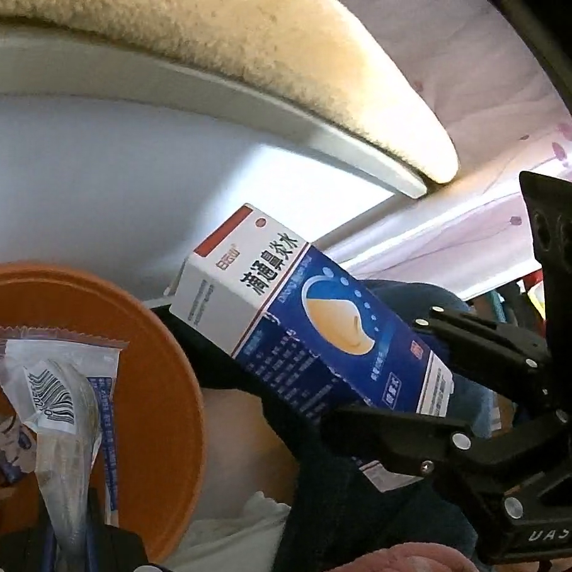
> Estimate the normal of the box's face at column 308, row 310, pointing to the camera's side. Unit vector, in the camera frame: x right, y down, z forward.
[0.45, -0.62, -0.64]
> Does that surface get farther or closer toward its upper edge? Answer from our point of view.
farther
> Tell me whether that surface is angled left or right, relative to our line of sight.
right
